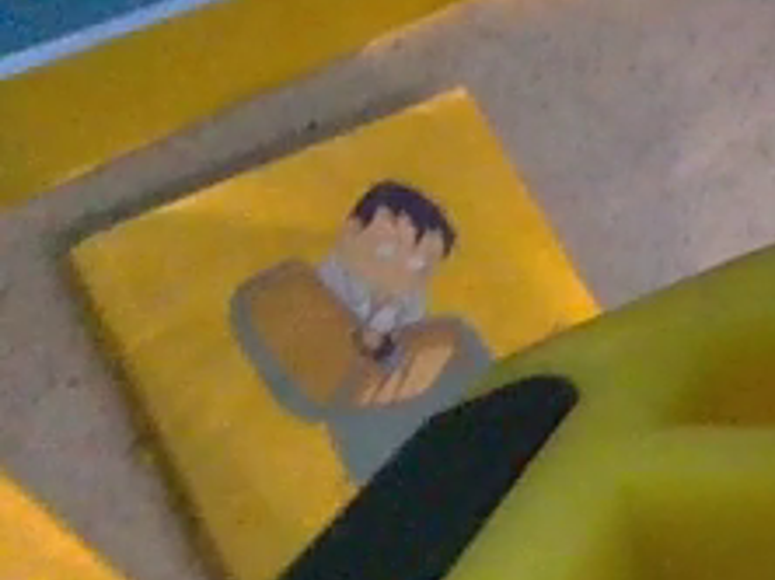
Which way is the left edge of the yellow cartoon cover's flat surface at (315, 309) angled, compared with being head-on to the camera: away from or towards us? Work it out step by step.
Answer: Normal (right, down, forward): [0.36, -0.33, -0.87]
Result: Towards
